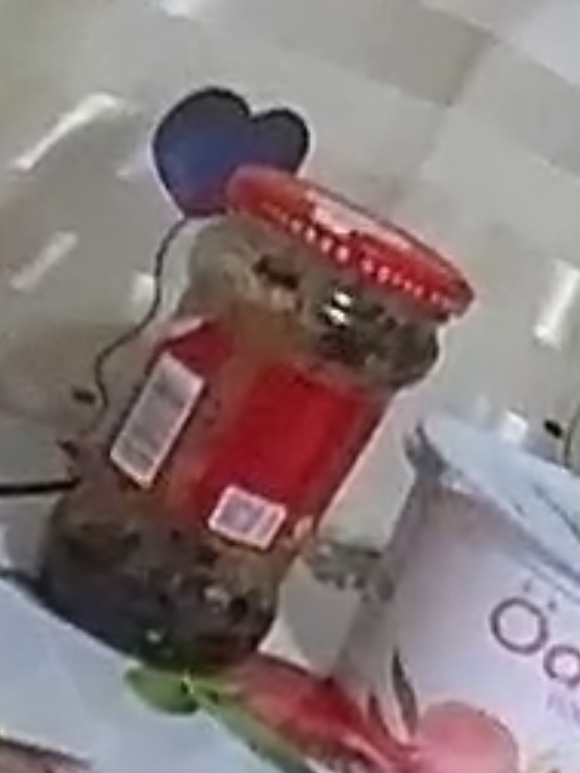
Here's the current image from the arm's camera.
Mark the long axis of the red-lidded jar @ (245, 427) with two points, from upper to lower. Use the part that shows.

(371, 212) and (119, 647)

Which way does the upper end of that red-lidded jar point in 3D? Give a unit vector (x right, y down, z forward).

(0.48, -0.85, -0.21)

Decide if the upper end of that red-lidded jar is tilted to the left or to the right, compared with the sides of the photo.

right

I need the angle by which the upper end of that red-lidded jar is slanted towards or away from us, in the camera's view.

14° towards

